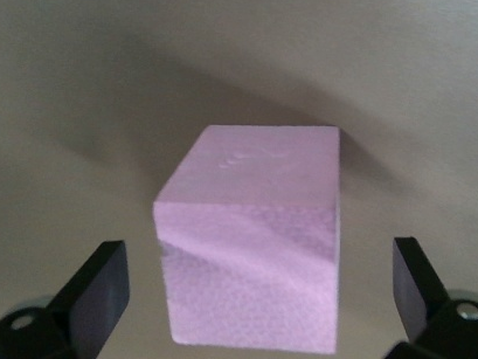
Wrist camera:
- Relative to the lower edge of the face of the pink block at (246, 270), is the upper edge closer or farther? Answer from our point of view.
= closer
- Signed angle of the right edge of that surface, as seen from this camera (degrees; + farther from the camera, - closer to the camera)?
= -14
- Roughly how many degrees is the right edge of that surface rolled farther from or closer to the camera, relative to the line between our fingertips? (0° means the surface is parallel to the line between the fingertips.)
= closer to the camera by 7 degrees
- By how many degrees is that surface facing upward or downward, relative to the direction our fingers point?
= downward by 9 degrees
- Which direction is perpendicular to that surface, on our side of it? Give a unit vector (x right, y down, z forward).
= [-0.21, 0.47, -0.86]
